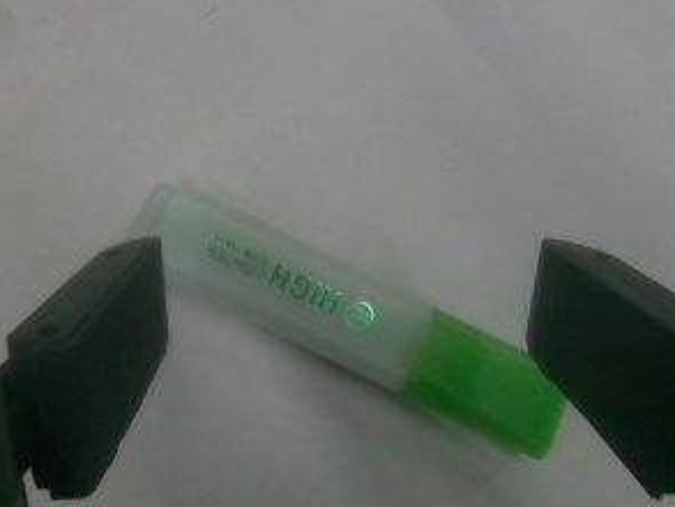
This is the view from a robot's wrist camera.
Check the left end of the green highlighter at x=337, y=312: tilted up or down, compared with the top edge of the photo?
Up
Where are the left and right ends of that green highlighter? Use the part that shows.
x=140, y=213 and x=558, y=423
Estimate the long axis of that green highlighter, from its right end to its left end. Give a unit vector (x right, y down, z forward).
x=-0.90, y=-0.44, z=0.02
